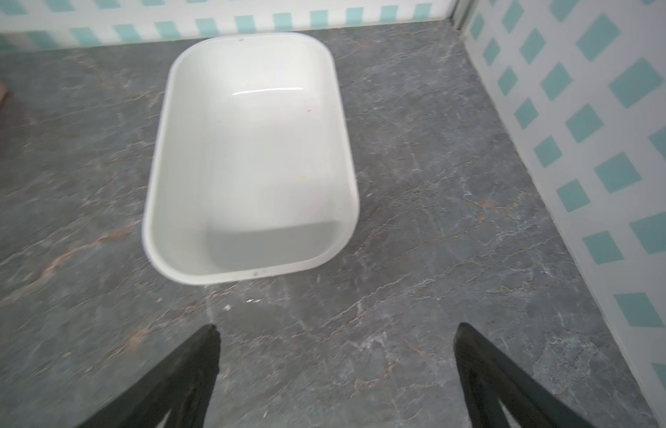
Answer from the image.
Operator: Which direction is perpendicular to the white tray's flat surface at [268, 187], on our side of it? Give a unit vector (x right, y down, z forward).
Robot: x=0.03, y=-0.37, z=-0.93
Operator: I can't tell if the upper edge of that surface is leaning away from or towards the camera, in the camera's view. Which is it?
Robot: away from the camera
